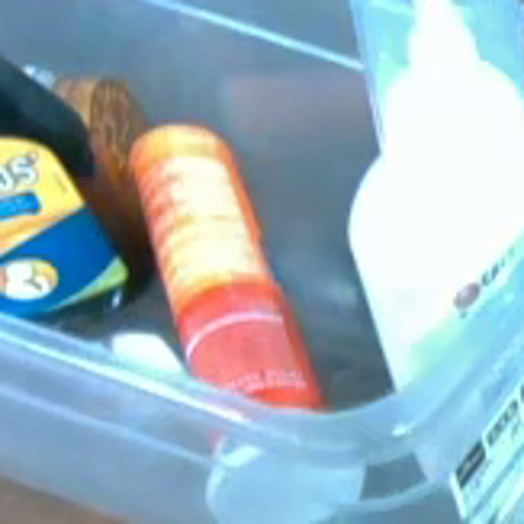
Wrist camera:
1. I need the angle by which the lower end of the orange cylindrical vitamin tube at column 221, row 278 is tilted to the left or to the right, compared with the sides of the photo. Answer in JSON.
{"direction": "right", "degrees": 20}
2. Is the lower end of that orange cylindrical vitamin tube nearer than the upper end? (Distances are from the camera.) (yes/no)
yes
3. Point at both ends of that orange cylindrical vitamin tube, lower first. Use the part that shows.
column 273, row 420 and column 165, row 126
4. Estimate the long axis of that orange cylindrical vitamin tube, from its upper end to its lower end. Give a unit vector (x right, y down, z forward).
(0.21, 0.63, -0.75)
